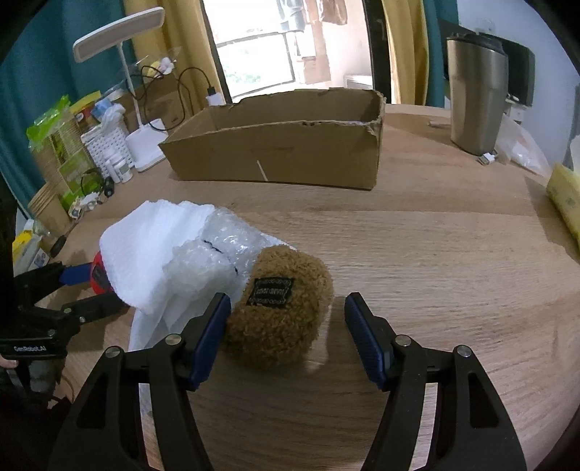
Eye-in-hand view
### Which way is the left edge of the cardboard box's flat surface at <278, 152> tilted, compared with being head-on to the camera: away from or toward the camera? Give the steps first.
Normal (right, down, forward): [-0.32, 0.82, -0.47]
Result: Away.

